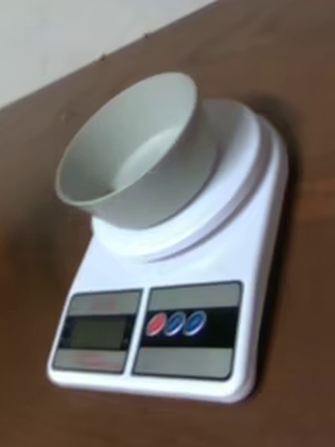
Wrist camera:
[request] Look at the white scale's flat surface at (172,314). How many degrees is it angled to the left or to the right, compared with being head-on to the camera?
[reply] Left by 38 deg
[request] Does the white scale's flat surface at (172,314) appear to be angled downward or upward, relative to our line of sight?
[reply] Up
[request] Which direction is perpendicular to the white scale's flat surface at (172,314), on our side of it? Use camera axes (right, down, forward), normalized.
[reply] x=-0.58, y=-0.48, z=-0.65
